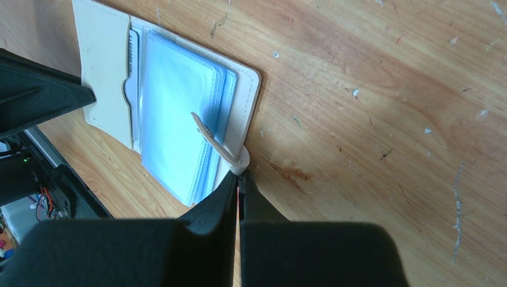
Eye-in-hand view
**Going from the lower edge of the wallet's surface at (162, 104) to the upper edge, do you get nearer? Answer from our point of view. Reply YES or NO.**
YES

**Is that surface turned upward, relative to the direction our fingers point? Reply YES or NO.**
YES

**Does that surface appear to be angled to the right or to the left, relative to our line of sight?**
left

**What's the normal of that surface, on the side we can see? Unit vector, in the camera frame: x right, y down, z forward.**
x=-0.55, y=0.30, z=-0.78

